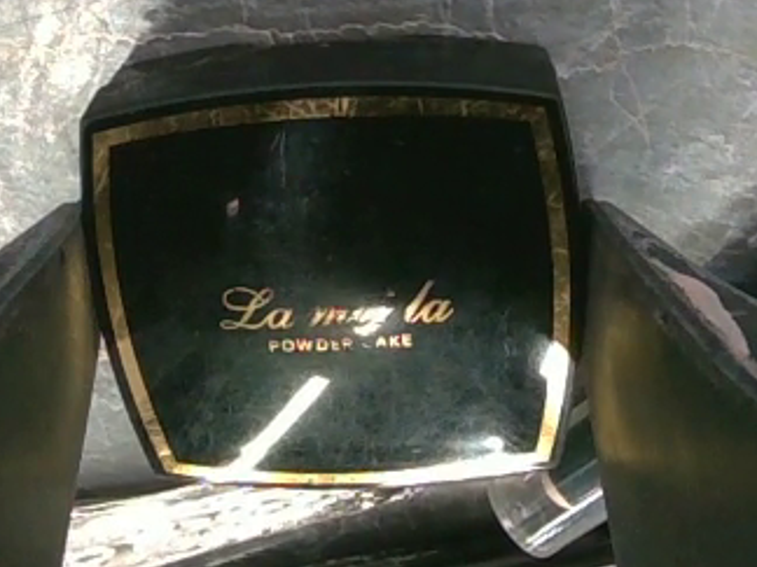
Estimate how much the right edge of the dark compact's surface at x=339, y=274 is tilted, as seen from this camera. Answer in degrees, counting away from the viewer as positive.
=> -3
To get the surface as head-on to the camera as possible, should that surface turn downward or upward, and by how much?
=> Turn it up by 30 degrees.
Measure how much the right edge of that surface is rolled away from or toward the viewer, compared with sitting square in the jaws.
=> Toward by 2 degrees.
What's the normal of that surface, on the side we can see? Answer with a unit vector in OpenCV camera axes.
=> [-0.01, 0.50, -0.86]
